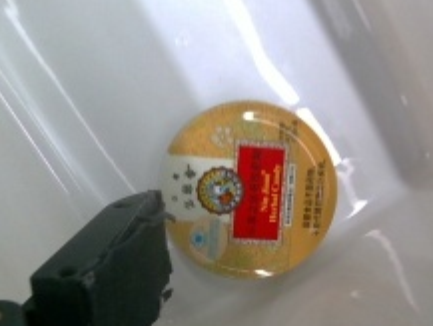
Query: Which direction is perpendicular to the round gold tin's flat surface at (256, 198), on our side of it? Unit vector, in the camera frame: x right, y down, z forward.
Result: (-0.02, 0.05, -1.00)
